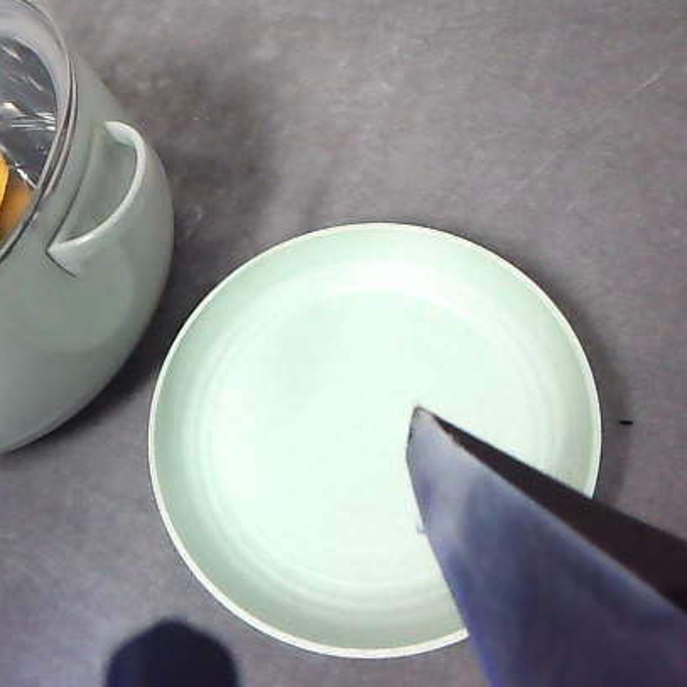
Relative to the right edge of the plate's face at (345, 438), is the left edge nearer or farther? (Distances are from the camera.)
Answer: Farther
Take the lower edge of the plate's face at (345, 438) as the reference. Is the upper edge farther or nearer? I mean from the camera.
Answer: Farther
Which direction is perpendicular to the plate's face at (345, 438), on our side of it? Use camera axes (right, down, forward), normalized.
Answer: (-0.22, -0.37, -0.90)
